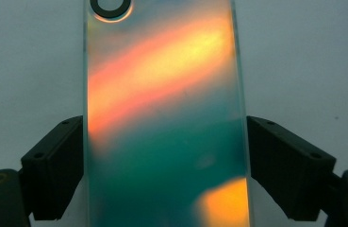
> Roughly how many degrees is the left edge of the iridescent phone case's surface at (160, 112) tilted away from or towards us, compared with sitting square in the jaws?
towards by 1 deg
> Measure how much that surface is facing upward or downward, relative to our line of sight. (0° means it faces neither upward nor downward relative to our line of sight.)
up by 7 deg
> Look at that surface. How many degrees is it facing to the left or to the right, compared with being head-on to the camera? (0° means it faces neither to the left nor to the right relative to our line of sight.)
right by 4 deg
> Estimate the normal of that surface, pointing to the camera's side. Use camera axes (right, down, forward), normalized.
(0.14, -0.12, -0.98)
